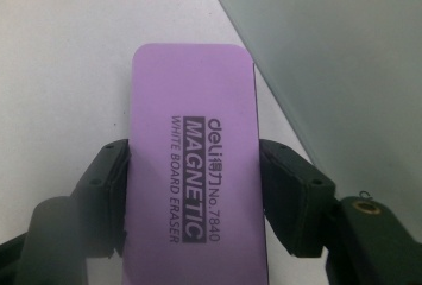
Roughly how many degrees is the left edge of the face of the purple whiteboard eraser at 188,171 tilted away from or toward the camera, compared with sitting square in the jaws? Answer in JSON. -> {"direction": "away", "degrees": 1}
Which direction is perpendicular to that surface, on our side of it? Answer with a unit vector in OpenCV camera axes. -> [0.14, -0.25, -0.96]
